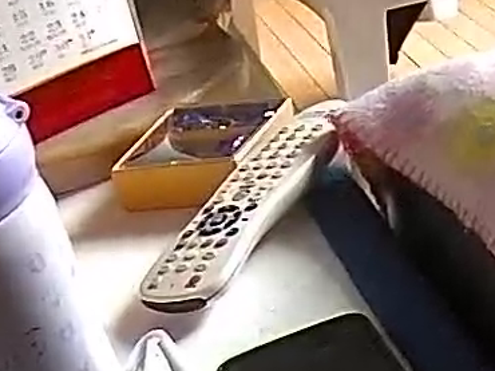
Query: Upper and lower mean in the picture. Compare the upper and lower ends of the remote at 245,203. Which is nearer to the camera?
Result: lower
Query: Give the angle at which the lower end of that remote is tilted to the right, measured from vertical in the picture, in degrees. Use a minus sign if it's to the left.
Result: -38
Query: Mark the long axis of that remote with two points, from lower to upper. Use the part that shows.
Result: 162,317 and 335,95
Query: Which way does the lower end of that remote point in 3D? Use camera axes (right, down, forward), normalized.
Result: x=-0.44, y=0.60, z=-0.67
